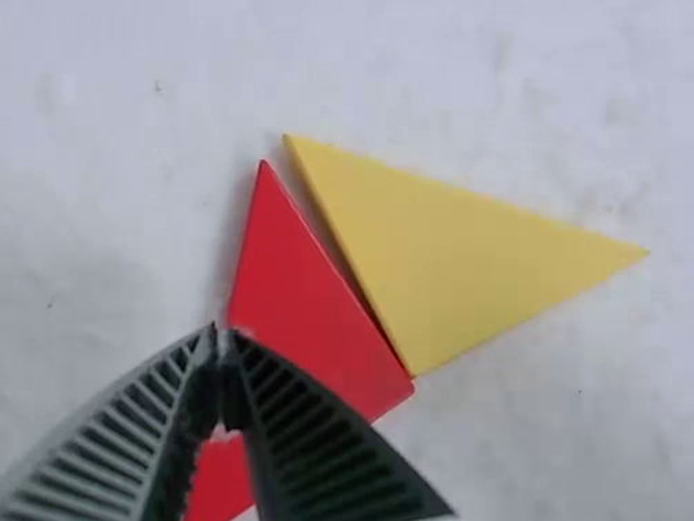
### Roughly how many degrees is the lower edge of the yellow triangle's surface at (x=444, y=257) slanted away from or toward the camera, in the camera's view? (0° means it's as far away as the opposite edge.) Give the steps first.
Normal (right, down, forward): [0.16, -0.08, -0.98]
Result: 5 degrees toward

